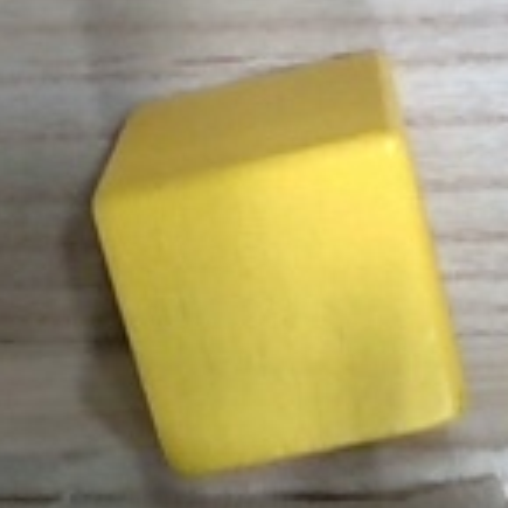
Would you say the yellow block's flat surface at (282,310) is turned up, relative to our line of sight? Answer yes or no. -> No
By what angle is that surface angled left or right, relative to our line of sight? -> Left by 2 deg
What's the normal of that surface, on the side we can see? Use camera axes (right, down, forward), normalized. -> (-0.05, 0.38, -0.93)
